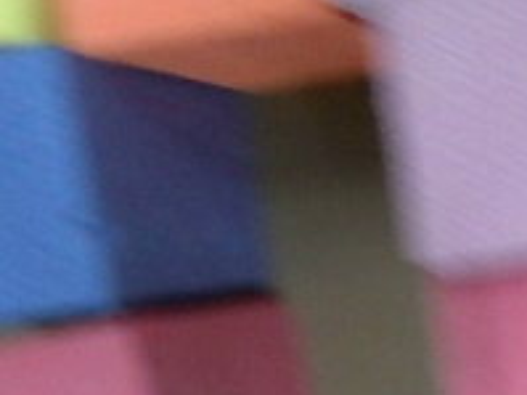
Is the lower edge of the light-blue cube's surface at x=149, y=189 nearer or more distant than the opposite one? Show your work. Normal (right, down, forward): (0.81, -0.19, -0.55)
Result: nearer
